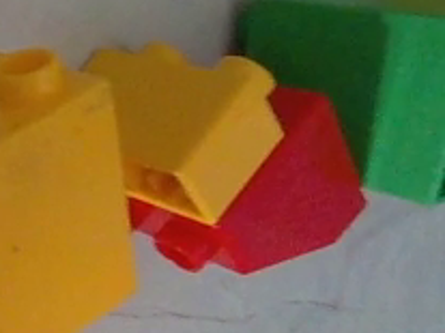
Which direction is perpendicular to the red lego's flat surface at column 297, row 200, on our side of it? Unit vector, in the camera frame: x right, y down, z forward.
x=0.77, y=0.29, z=-0.57

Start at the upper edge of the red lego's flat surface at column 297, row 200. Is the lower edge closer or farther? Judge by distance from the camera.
farther

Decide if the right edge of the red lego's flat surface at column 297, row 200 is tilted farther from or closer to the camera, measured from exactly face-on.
farther

